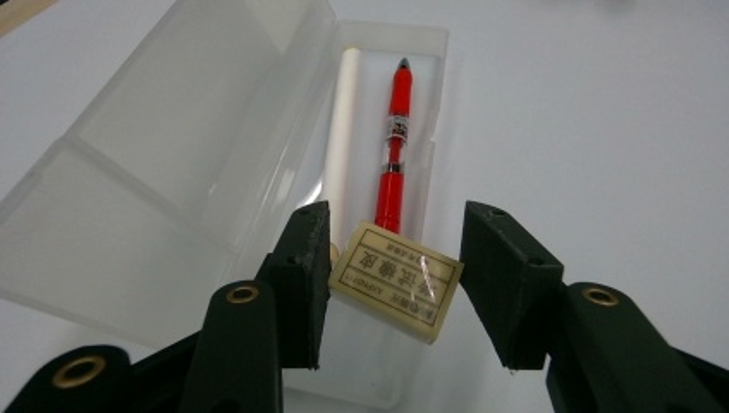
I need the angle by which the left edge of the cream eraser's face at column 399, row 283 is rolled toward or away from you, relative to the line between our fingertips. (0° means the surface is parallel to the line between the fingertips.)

0 deg

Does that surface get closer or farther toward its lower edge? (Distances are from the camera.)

Closer

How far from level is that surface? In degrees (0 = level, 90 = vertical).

9 deg

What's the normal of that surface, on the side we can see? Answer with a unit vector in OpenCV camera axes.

(0.00, -0.39, -0.92)

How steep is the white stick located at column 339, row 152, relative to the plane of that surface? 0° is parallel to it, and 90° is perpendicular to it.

9 deg

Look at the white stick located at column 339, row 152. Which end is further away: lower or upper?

Upper

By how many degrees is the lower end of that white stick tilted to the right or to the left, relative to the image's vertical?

Left by 6 deg

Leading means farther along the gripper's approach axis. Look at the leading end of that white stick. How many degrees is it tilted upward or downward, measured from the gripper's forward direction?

Up by 41 deg

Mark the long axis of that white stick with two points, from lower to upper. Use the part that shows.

column 330, row 249 and column 350, row 48

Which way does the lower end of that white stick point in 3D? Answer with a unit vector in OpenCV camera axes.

(-0.04, 0.85, -0.53)

